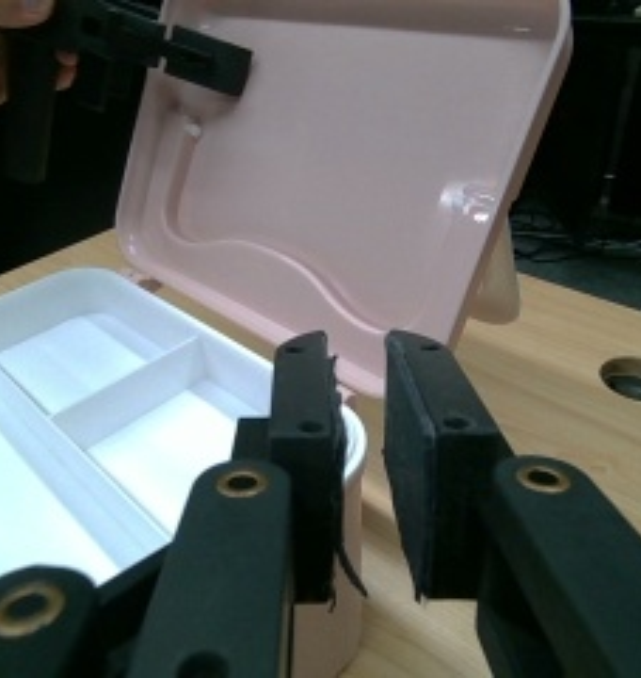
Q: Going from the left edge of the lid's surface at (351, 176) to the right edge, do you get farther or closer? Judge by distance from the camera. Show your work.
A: Normal (right, down, forward): x=-0.64, y=-0.02, z=-0.77
Result: Closer
